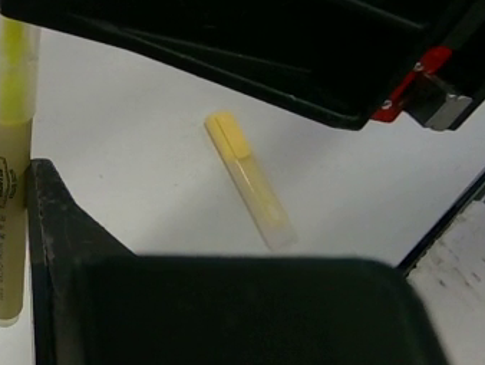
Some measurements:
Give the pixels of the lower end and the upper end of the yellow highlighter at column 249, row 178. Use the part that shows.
column 285, row 247 and column 214, row 113
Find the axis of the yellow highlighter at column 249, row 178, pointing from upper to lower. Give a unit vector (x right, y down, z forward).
(0.43, 0.90, -0.10)
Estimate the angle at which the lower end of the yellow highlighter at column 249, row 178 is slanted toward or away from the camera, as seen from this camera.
toward by 6°
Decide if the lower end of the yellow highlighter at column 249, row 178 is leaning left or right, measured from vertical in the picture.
right
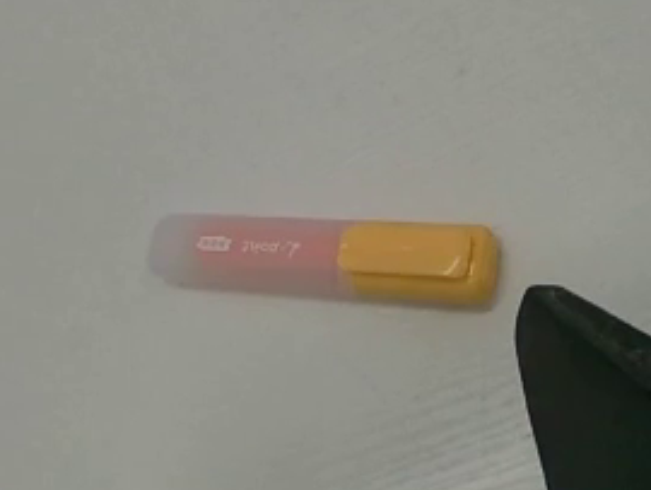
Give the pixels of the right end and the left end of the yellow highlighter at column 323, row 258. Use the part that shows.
column 498, row 267 and column 150, row 248
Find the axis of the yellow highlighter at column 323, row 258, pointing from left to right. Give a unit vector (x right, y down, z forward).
(0.82, 0.04, -0.58)
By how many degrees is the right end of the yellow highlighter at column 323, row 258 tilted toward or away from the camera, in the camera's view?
toward by 37°
